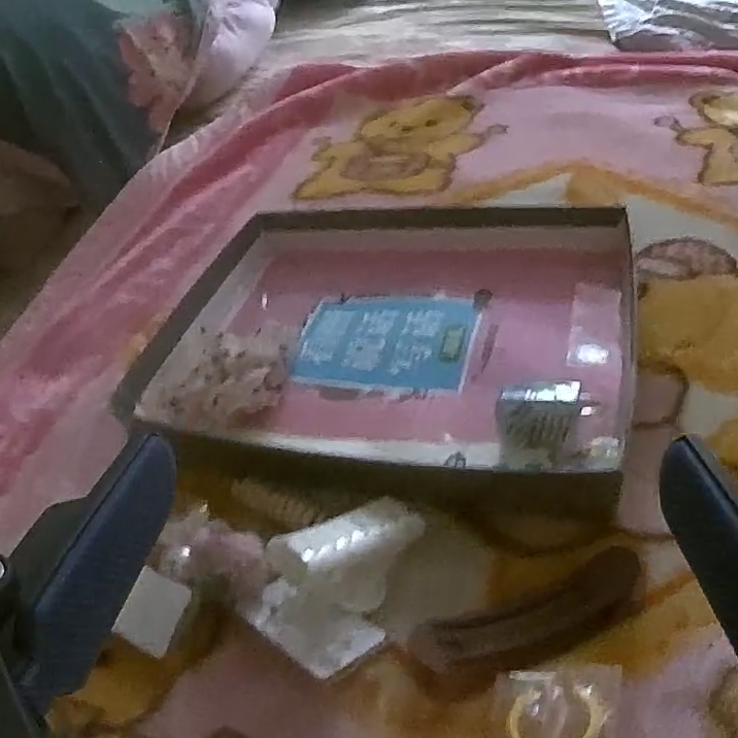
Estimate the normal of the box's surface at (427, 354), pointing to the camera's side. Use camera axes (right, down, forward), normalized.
[-0.23, -0.69, -0.68]
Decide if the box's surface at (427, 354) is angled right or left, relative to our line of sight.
Left.
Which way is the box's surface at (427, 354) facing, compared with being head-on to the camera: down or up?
Up.
